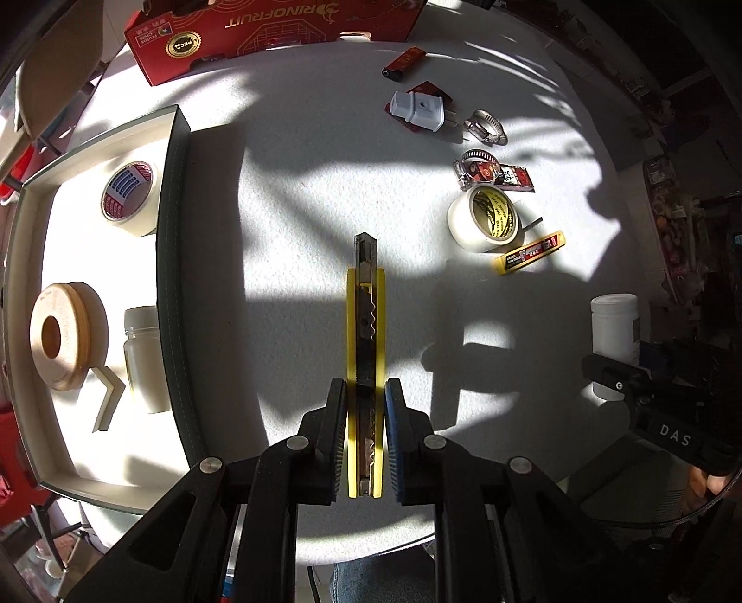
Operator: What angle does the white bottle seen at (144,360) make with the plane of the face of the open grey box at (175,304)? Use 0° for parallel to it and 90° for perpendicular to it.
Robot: 1 deg.
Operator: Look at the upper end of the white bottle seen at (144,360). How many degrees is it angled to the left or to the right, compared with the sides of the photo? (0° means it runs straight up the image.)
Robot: 8 deg left.
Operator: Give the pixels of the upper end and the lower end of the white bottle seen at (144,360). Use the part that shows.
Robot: (139,306) and (154,413)
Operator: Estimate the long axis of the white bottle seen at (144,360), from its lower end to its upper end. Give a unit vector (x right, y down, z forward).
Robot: x=-0.17, y=-0.98, z=0.11
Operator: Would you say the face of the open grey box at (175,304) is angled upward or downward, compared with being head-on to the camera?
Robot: Up.
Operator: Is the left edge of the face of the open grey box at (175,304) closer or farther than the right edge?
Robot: Closer.
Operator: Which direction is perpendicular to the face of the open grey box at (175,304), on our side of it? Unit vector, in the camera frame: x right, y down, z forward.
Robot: x=0.96, y=-0.11, z=0.27
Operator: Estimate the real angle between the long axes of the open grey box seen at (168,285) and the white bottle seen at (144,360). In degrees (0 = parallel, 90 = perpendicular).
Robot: 4 deg.
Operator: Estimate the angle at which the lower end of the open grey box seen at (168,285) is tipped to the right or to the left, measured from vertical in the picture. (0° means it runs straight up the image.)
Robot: 2 deg right.
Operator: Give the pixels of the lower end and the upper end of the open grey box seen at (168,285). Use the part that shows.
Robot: (201,464) and (187,105)
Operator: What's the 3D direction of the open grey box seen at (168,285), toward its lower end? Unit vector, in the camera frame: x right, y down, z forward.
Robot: x=0.13, y=0.99, z=-0.05
